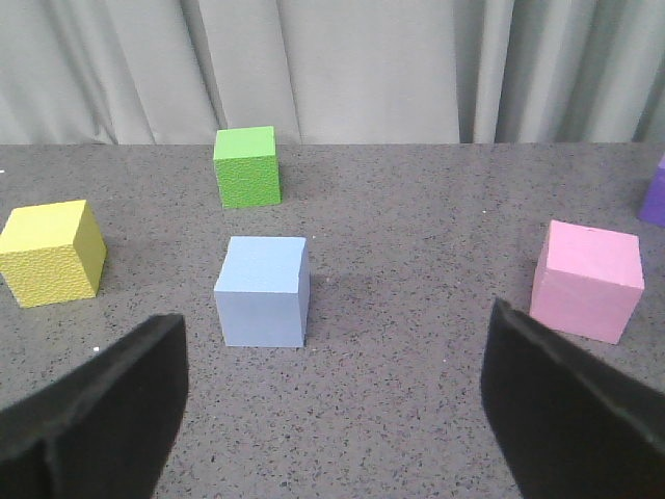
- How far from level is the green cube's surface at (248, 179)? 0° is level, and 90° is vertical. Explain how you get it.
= Normal (right, down, forward): [0.12, 0.66, -0.74]
Up: [-0.03, -0.76, -0.65]
Result: 89°
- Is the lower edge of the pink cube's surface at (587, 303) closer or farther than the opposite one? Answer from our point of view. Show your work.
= Normal (right, down, forward): [-0.37, 0.62, -0.69]
Result: farther
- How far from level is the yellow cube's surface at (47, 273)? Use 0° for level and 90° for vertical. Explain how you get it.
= Normal (right, down, forward): [0.22, 0.64, -0.74]
Up: [-0.03, -0.76, -0.65]
Result: 89°
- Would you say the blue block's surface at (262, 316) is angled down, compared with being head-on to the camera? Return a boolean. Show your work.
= Normal (right, down, forward): [-0.04, 0.66, -0.75]
Result: true
